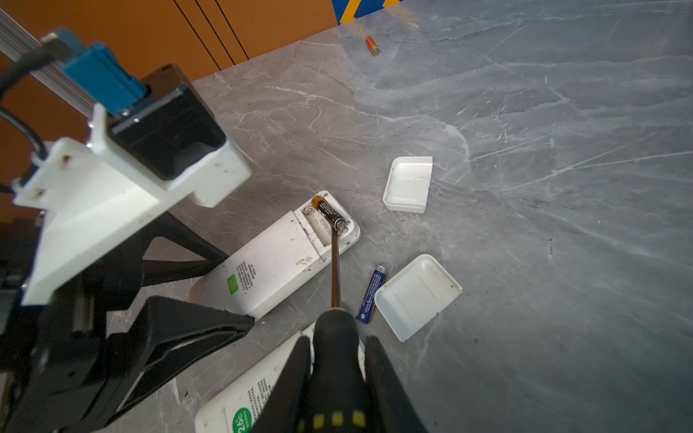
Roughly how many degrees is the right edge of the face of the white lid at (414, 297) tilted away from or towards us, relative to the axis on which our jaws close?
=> Towards by 18 deg
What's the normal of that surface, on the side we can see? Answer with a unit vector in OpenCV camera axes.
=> x=-0.27, y=-0.36, z=-0.89
